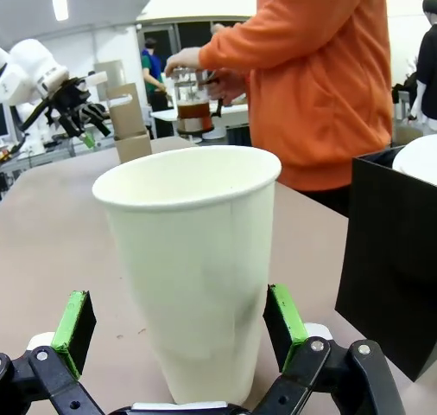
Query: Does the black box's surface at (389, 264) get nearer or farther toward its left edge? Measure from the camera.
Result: farther
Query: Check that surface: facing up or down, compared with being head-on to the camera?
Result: down
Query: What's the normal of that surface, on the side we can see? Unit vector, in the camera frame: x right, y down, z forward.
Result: [-0.90, 0.24, -0.36]
